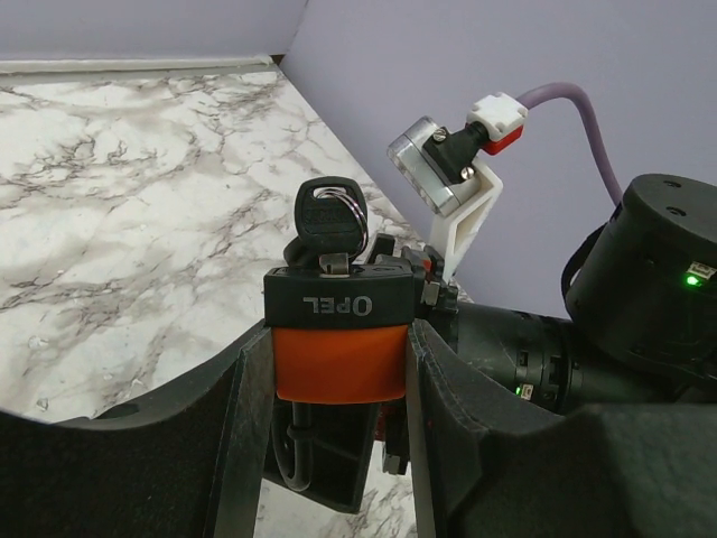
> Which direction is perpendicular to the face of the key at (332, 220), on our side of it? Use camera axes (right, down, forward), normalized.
(0.06, 0.12, -0.99)
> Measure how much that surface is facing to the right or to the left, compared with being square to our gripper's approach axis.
4° to the right
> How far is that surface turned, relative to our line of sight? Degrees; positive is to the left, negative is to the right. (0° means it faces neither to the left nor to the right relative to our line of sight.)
0
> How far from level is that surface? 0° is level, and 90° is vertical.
50°
